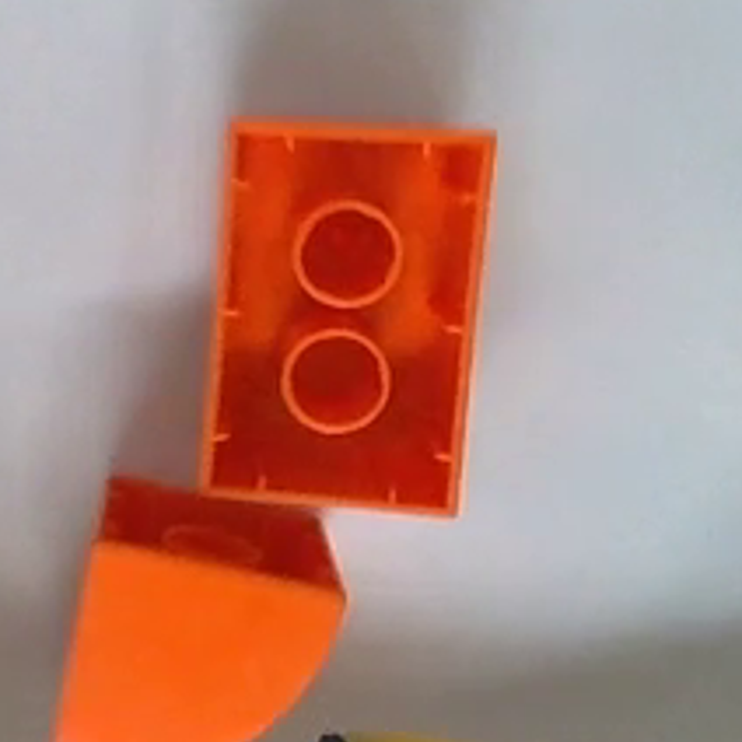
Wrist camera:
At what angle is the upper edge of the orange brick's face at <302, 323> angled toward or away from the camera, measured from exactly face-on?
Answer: Toward the camera by 8°.
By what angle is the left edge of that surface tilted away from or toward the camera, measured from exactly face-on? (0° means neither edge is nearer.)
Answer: Toward the camera by 2°.
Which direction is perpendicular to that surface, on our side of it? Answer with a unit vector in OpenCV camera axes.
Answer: x=0.08, y=0.17, z=-0.98
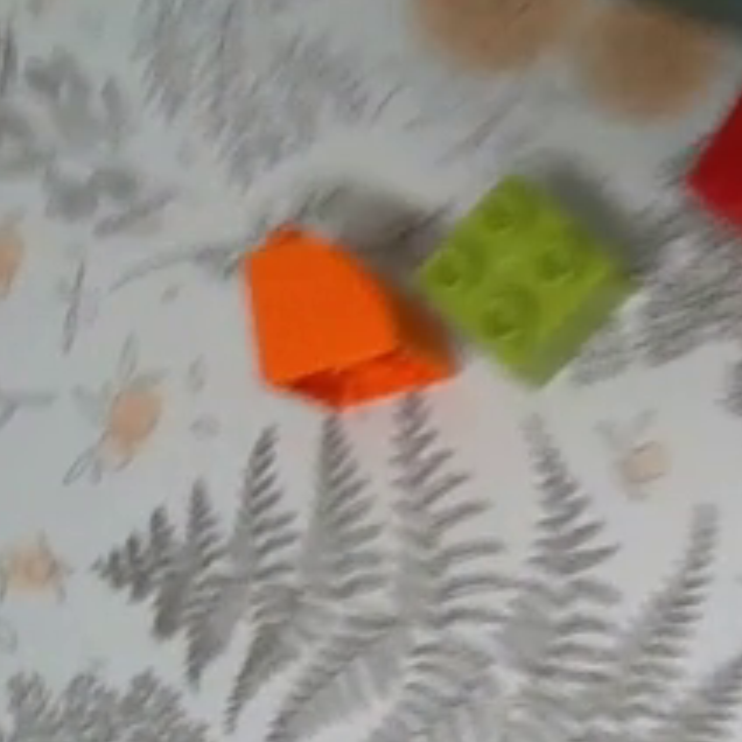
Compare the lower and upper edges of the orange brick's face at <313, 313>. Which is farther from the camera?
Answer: The upper edge.
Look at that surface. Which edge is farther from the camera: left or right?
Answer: The left edge.
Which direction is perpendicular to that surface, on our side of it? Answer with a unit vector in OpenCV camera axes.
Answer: x=-0.44, y=-0.21, z=-0.87
